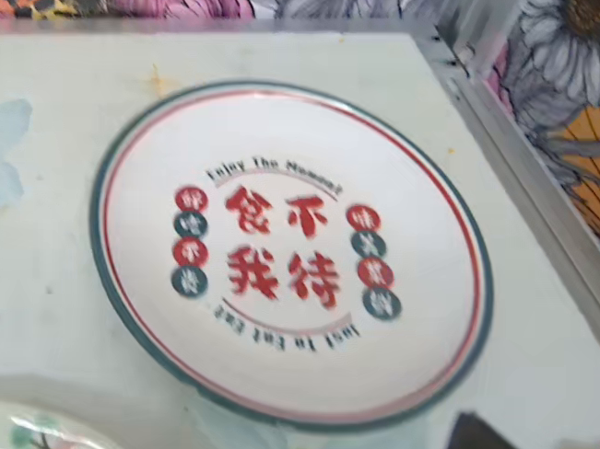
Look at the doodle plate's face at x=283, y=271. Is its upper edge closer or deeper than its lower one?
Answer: deeper
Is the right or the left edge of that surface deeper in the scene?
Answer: right
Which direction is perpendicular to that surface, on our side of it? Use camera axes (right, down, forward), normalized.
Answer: (0.23, -0.58, -0.78)
